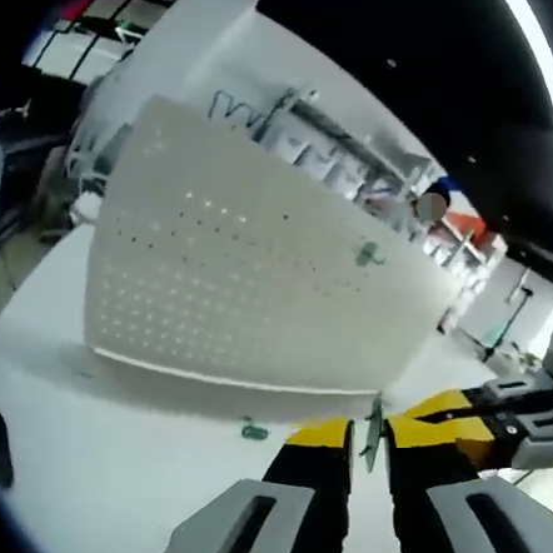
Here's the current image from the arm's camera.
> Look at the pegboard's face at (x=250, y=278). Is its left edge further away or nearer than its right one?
nearer
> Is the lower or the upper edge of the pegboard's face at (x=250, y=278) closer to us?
upper
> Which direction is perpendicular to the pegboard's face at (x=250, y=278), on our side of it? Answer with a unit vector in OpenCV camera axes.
x=0.24, y=0.44, z=-0.86
